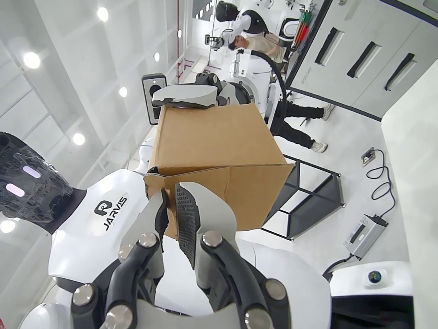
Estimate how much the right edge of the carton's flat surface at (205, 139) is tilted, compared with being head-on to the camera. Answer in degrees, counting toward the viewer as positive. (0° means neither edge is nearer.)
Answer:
-7
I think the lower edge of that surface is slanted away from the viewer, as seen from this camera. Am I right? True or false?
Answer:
false
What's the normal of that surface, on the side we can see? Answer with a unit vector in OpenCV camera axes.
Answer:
(0.12, -0.74, -0.66)
